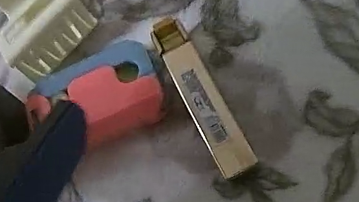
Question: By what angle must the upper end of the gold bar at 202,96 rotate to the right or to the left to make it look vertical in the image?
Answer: turn it 29 deg right

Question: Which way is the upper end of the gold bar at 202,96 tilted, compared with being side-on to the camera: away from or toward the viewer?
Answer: away

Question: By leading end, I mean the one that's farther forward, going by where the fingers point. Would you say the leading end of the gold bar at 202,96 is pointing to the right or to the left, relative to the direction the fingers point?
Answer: left

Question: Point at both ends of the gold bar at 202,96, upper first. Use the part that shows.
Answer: 161,19 and 244,172

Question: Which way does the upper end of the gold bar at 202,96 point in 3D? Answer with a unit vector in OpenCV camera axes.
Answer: [-0.41, -0.83, 0.37]

